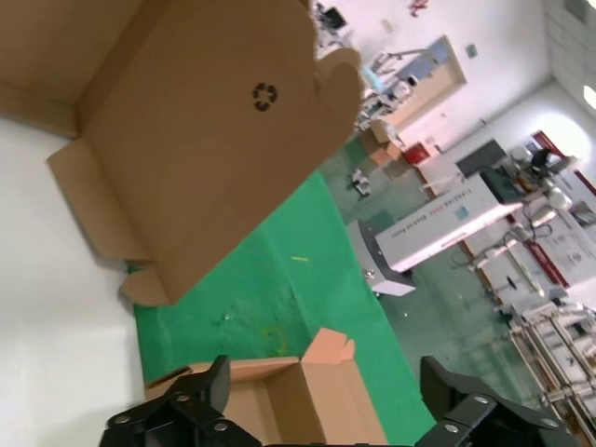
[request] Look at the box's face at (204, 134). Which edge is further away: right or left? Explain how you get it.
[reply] Normal (right, down, forward): [-0.54, 0.12, -0.83]
Result: left
